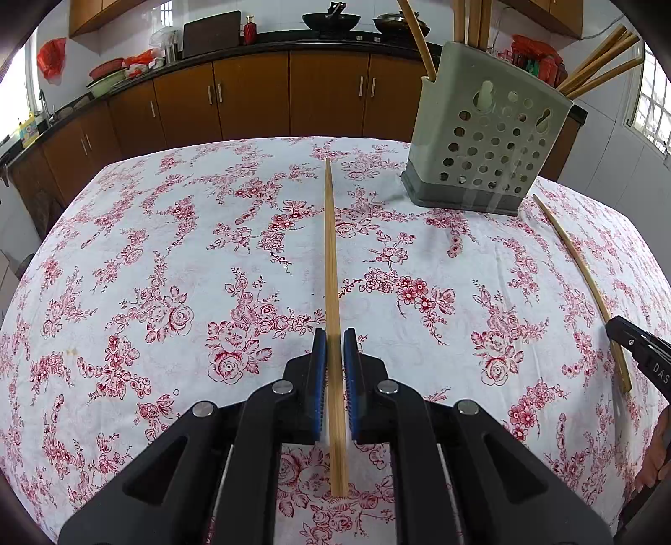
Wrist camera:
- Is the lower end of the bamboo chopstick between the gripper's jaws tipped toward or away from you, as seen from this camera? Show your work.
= Ends: lower 339,497; upper 328,158
Axis, upper to lower (right, down, forward): (0.03, 0.79, -0.61)
Result: Toward.
